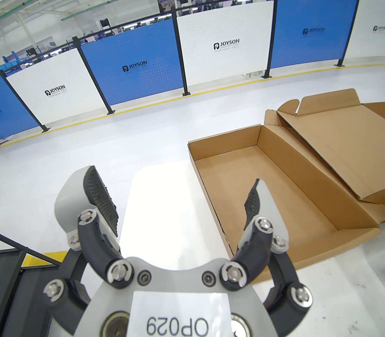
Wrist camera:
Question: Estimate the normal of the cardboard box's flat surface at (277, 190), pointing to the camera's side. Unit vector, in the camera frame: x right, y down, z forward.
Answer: (-0.06, -0.70, -0.71)

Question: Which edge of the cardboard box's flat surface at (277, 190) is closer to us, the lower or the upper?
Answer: The lower edge

